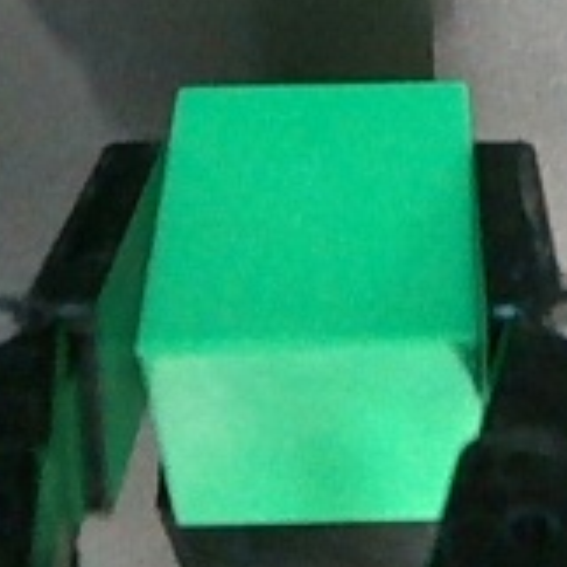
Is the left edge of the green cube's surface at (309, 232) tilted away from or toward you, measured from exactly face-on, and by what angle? 2 deg away.
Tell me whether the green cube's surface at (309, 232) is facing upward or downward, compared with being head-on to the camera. Up.
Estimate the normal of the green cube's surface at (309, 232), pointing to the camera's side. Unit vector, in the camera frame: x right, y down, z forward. (-0.04, -0.58, -0.81)
